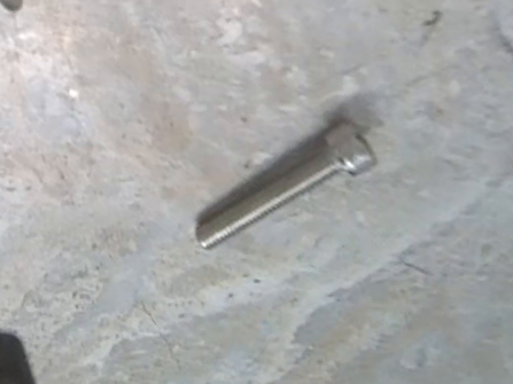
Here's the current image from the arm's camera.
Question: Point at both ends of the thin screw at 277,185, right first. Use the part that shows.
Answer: 362,132 and 195,236

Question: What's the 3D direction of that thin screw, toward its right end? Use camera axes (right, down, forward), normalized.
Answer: [0.82, -0.52, -0.24]

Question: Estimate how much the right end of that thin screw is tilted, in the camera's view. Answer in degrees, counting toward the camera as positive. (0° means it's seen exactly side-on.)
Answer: 13

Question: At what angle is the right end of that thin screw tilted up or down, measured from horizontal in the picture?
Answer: 32 degrees up

